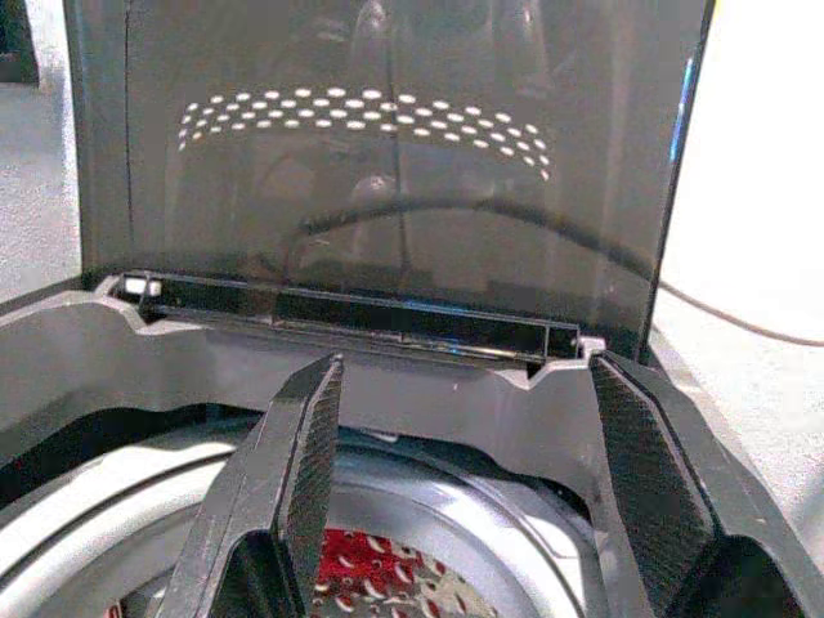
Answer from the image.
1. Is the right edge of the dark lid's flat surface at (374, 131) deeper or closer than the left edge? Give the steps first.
Normal (right, down, forward): x=-0.18, y=0.32, z=-0.93
Result: closer
